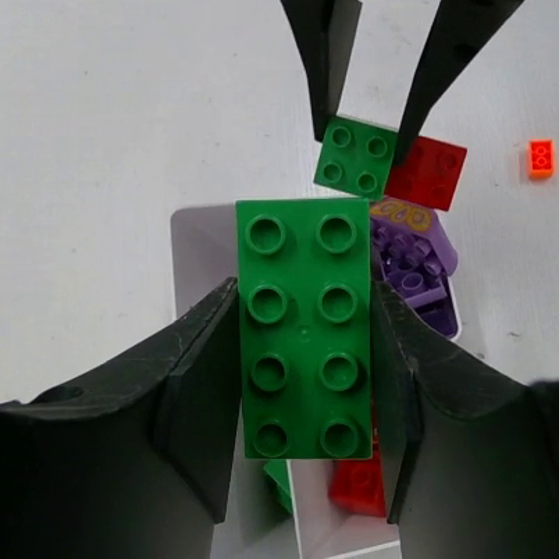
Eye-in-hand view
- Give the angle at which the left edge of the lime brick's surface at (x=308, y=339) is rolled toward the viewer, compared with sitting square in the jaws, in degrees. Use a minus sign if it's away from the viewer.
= -3
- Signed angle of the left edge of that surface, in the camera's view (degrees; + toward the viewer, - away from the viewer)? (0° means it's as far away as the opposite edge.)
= -5
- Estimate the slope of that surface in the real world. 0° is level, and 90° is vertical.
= 17 degrees
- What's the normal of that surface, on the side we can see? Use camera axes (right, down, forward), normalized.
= x=-0.14, y=0.07, z=-0.99
